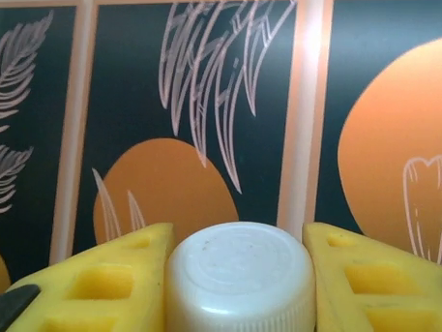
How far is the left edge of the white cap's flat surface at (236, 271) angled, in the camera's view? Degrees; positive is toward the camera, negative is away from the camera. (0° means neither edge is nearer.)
-6
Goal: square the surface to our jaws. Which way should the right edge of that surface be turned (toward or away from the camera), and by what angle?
turn it away from the camera by 3°
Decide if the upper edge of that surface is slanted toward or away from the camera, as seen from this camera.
away
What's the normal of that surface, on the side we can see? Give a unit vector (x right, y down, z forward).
[-0.10, -0.84, -0.53]
